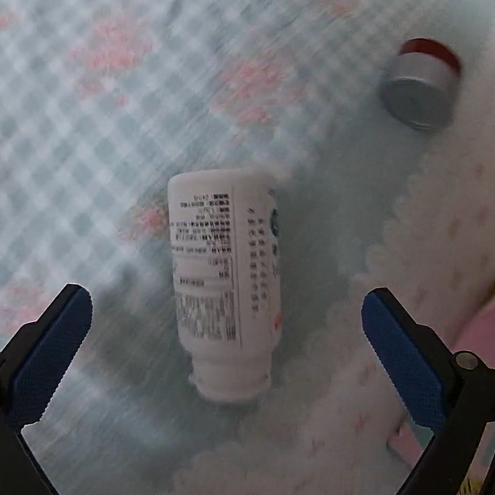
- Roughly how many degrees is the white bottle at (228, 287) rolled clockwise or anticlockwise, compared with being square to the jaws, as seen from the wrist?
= Anticlockwise by 2 degrees.
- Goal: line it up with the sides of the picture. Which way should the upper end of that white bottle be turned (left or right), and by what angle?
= Turn it right by 1 degree.
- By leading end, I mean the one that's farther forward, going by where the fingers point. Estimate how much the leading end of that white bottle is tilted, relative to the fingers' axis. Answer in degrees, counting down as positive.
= -72
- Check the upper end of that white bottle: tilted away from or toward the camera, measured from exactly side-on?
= Toward.
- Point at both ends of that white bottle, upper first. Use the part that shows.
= (226, 169) and (230, 403)
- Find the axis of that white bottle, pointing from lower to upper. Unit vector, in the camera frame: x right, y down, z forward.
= [-0.02, -1.00, -0.09]
